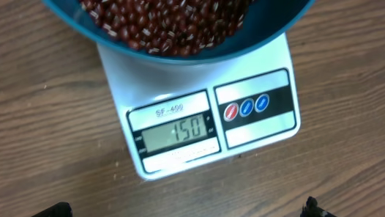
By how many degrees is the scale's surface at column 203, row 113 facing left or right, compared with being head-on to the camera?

13 degrees right

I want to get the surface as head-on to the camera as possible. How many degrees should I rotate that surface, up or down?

Turn it 6 degrees up

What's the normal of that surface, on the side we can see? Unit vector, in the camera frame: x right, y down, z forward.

[0.18, 0.08, -0.98]

